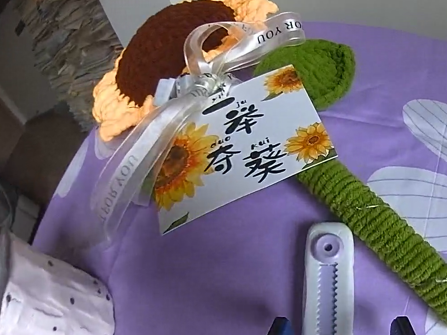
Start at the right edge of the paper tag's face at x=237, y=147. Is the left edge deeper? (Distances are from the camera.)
Yes.
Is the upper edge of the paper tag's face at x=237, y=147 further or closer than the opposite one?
Further.
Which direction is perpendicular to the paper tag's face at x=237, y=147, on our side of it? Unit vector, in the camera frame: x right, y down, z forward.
[-0.41, -0.49, -0.77]
